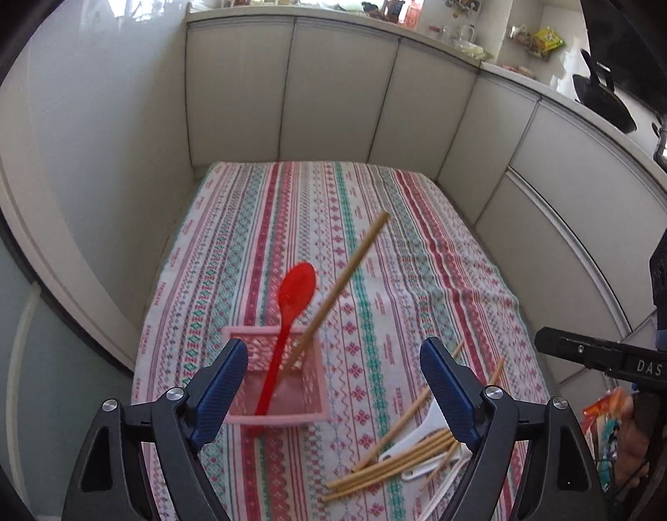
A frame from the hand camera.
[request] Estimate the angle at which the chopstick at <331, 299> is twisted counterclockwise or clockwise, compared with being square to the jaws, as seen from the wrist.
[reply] Clockwise by 31°.
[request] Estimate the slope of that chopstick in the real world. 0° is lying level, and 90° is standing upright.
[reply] 49°.
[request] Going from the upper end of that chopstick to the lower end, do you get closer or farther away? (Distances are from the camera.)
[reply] Farther away.
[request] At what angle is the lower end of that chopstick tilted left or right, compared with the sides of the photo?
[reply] Left by 33°.
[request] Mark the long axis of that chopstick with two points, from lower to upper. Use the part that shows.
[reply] <275, 385> and <386, 211>
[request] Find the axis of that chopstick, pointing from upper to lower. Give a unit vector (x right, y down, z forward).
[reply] (-0.52, 0.84, 0.14)
